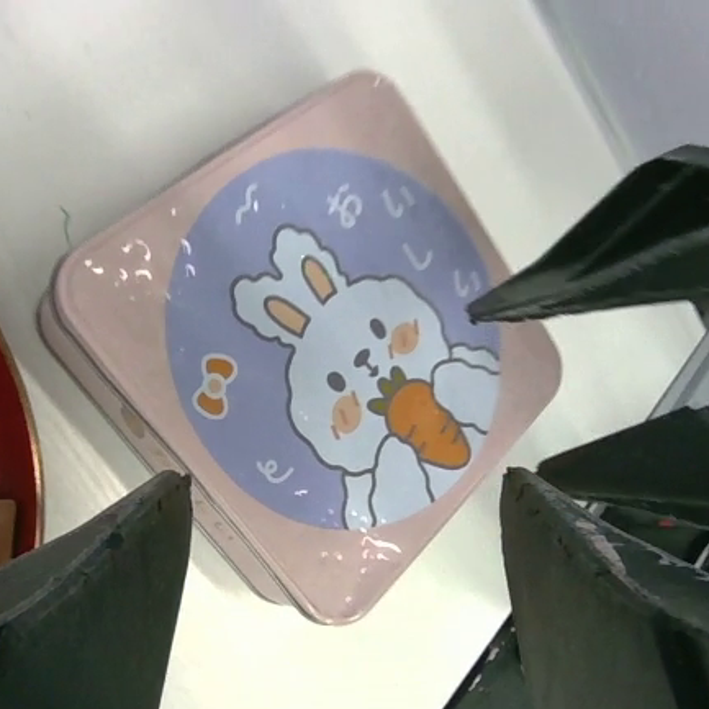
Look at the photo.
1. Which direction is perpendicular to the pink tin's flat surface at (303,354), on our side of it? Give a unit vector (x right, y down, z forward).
(0.51, -0.13, -0.85)
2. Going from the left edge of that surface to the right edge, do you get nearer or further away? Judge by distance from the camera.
further away
